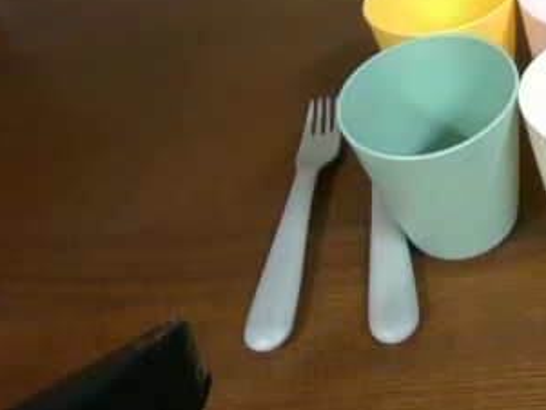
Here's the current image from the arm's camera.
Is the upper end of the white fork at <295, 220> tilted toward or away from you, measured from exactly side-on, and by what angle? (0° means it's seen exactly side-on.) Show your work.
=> Ends: upper <328, 99>; lower <260, 351>
Axis, lower to upper (right, down, forward): x=0.21, y=-0.75, z=0.63
Result: Away from me by 40°.
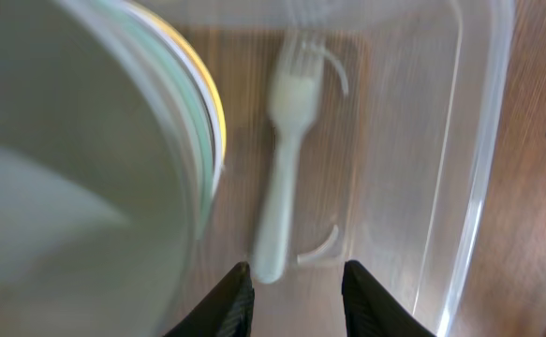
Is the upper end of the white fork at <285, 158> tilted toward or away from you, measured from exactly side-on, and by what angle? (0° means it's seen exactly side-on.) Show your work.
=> Ends: upper <304, 31>; lower <267, 283>
Axis, lower to upper (right, down, forward): x=0.12, y=-0.93, z=-0.34
Result: Toward me by 21°.
